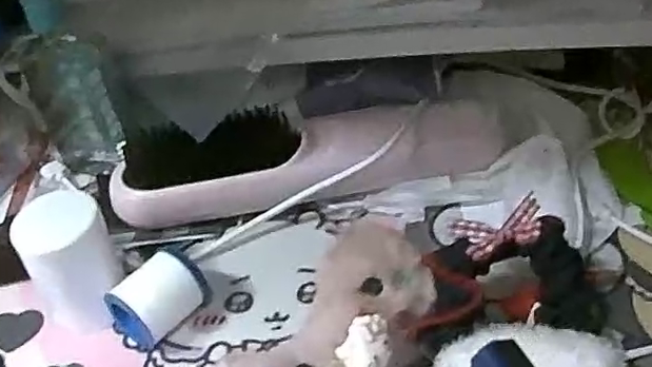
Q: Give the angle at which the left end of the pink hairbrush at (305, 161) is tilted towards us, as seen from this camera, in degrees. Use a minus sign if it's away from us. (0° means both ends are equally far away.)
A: 3
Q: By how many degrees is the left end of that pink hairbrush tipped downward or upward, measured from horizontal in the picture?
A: Downward by 9°.
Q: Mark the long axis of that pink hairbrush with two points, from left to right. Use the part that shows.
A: (109, 192) and (501, 129)
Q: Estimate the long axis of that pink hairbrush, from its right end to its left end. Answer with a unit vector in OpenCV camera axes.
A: (-0.98, 0.16, -0.08)
